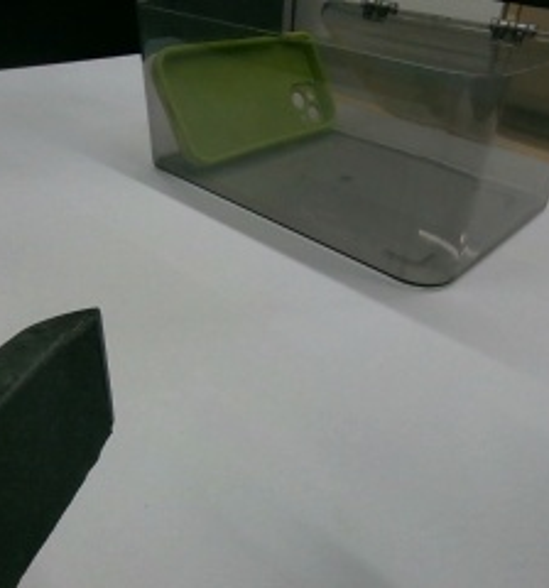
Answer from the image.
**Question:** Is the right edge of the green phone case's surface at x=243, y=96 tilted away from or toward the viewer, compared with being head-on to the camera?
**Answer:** Toward.

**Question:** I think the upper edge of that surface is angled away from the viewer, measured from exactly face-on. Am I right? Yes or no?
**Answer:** No.

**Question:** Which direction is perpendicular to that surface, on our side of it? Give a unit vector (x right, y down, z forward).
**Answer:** [-0.70, 0.41, -0.59]

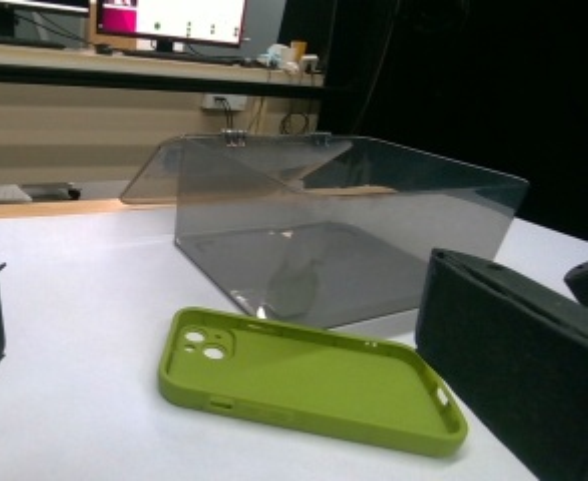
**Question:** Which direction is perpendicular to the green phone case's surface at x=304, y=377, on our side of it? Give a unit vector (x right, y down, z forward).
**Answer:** [0.18, -0.91, -0.39]

